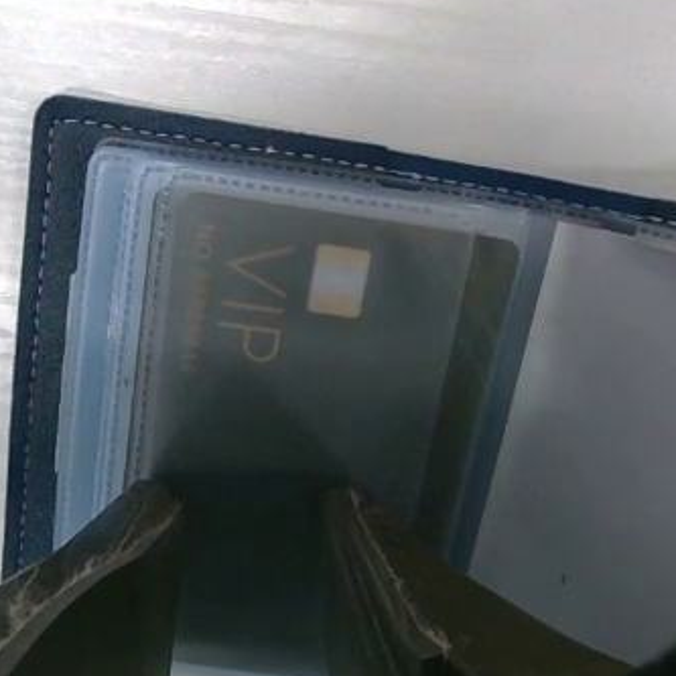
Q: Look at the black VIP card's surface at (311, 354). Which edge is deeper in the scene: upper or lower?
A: lower
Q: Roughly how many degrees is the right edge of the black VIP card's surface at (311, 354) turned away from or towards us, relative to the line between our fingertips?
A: towards by 1 degree
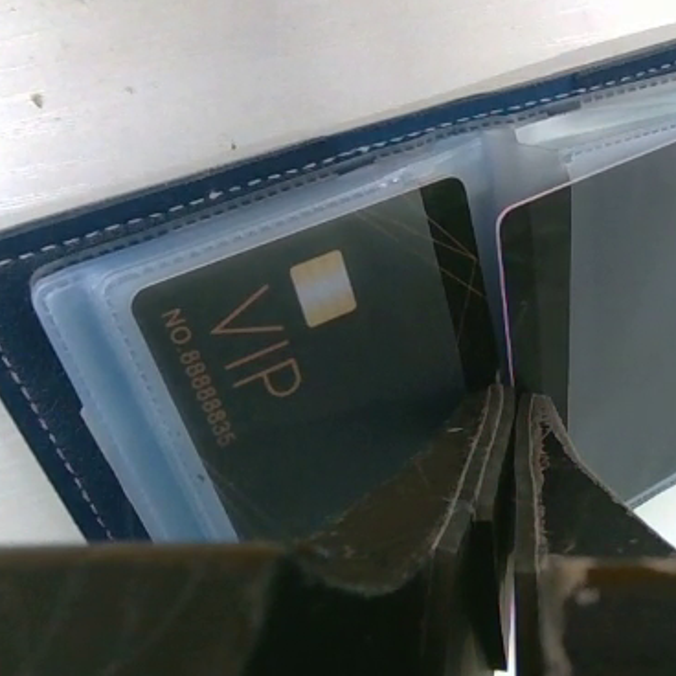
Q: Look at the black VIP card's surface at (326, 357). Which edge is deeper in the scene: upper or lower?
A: lower
